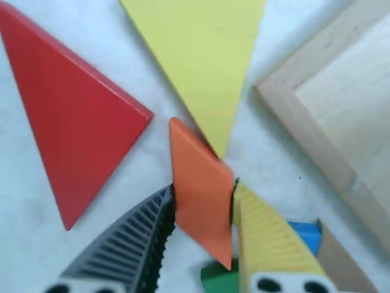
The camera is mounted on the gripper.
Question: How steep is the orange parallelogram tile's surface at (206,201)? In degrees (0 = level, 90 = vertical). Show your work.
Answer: Normal (right, down, forward): [-0.17, 0.38, -0.91]
Up: [-0.04, 0.33, -0.94]
Result: 8 deg

